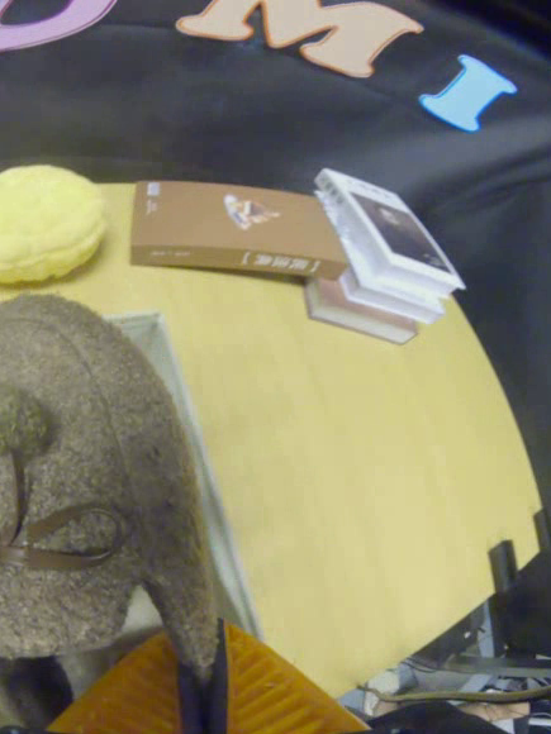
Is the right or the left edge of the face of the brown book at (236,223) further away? Right.
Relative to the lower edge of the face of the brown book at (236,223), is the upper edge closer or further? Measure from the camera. Further.
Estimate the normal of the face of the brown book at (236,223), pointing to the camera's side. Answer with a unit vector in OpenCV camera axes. (0.32, -0.47, -0.82)
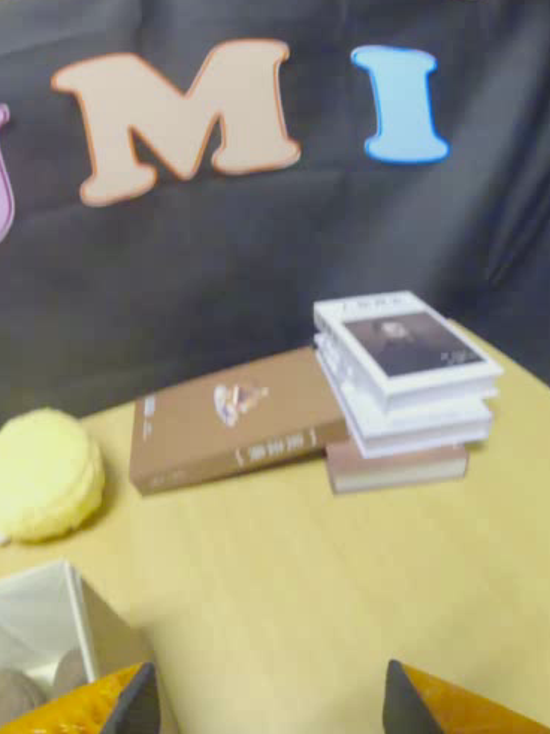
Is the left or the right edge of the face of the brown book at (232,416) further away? Left.
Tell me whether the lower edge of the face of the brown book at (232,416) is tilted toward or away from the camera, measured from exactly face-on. Toward.
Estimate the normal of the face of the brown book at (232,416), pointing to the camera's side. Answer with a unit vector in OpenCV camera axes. (-0.23, -0.80, -0.56)
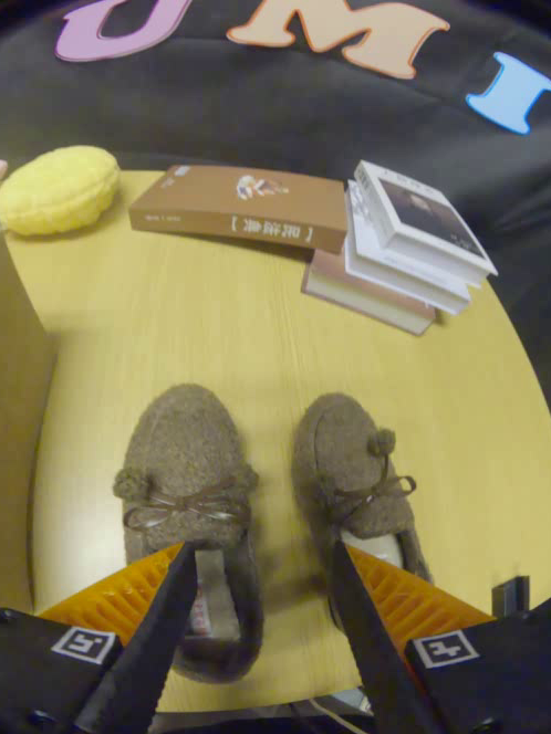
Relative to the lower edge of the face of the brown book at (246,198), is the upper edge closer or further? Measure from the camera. Further.
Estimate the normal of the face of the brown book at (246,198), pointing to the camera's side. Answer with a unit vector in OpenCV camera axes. (0.14, -0.52, -0.84)
